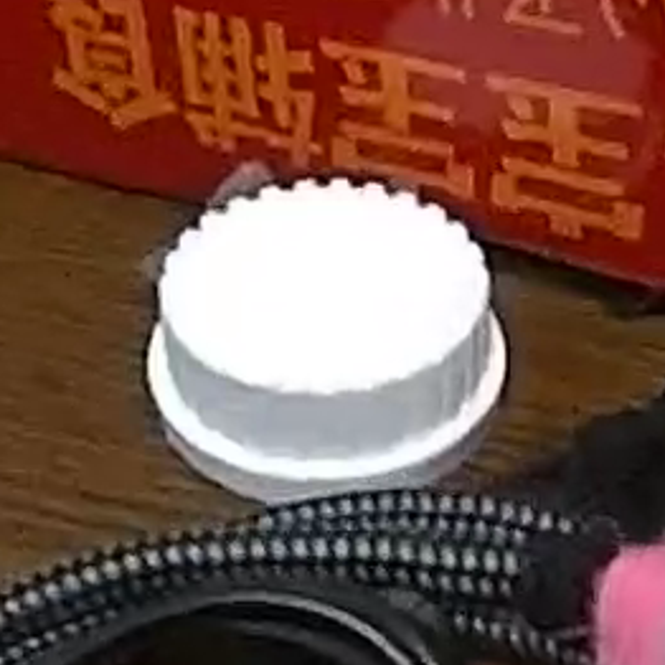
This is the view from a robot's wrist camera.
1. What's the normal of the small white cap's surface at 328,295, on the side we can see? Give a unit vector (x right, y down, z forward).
(-0.03, -0.73, -0.68)
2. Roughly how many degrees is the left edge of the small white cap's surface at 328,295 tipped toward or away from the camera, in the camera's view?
away by 3°
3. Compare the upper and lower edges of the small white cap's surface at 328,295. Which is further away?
upper
